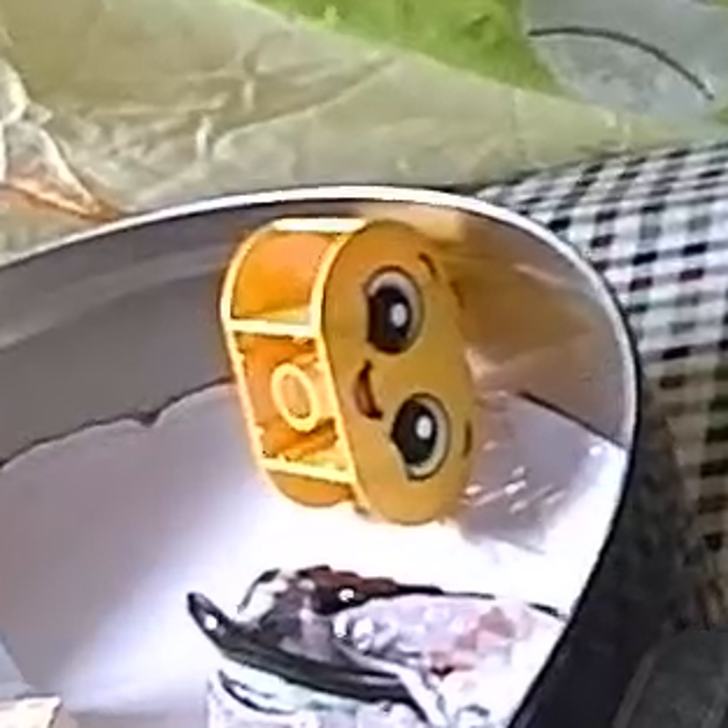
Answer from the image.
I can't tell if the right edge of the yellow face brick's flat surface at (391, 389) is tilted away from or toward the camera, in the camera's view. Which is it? away
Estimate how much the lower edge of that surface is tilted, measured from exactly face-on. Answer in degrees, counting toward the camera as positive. -4
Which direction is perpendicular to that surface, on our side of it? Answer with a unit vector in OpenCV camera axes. x=0.64, y=0.05, z=-0.77
